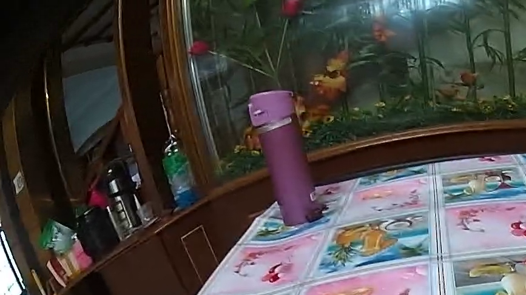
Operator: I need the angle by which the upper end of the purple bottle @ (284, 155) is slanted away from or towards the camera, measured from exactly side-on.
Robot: 7 deg towards.
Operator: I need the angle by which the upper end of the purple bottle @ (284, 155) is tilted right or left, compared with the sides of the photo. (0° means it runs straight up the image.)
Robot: 16 deg left.
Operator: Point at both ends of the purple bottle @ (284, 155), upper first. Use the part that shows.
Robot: (266, 89) and (305, 222)
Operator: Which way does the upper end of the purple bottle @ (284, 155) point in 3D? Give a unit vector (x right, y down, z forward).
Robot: (-0.35, -0.94, -0.07)
